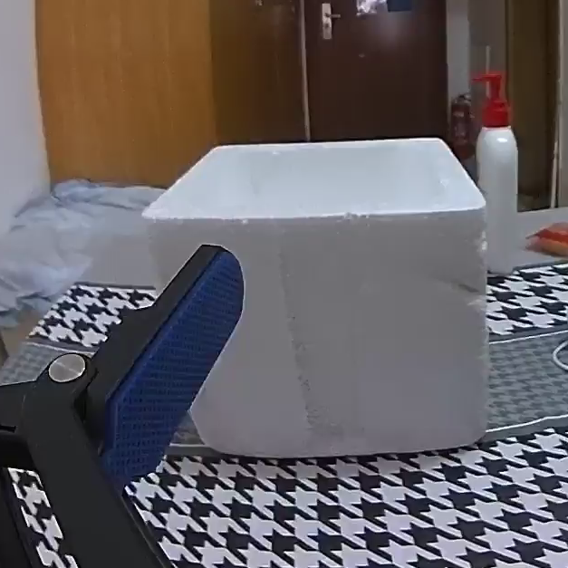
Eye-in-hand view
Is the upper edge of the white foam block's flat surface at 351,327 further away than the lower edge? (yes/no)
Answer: no
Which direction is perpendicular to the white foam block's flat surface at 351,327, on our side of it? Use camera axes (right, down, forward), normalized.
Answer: [-0.09, 0.44, -0.89]
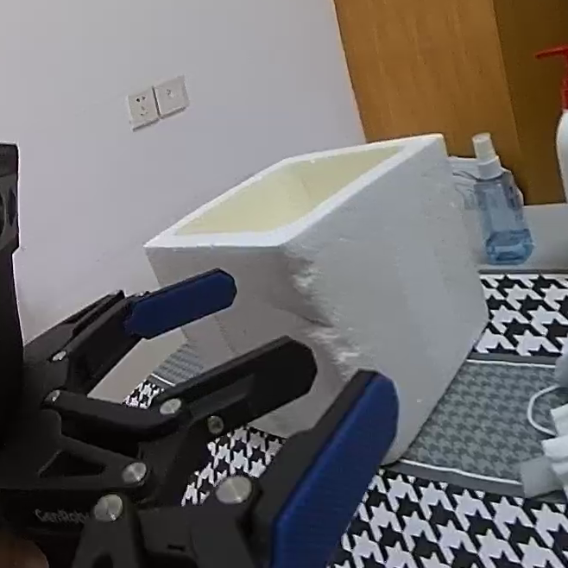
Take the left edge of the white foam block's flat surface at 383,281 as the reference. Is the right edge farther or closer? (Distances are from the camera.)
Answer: farther
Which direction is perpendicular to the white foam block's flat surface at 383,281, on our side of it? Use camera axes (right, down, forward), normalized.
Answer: [0.64, 0.02, -0.77]
